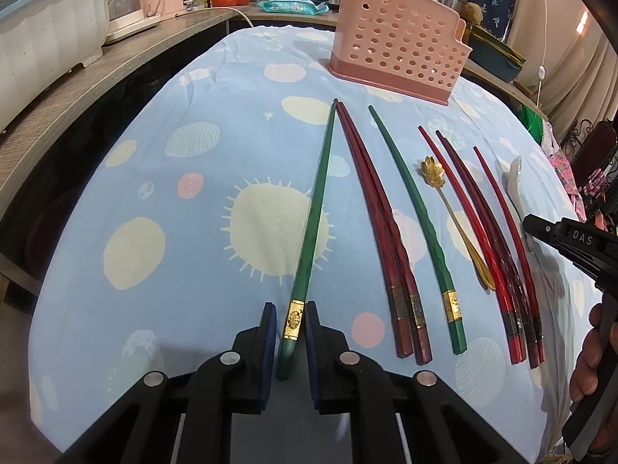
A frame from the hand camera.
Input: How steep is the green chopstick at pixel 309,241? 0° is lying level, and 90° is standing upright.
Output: 0°
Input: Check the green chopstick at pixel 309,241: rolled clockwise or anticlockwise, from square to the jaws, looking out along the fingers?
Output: clockwise
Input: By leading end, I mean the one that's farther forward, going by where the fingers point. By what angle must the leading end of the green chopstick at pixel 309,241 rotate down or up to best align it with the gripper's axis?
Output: turn it 45° down
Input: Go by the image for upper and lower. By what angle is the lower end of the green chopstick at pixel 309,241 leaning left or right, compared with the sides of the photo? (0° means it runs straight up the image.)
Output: 11° left
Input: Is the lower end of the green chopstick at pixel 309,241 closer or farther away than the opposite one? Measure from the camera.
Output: closer
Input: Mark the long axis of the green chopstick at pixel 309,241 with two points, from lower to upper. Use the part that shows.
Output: 281,380 and 333,101
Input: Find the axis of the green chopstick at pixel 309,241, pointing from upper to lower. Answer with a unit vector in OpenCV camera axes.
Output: [-0.16, 0.83, -0.54]
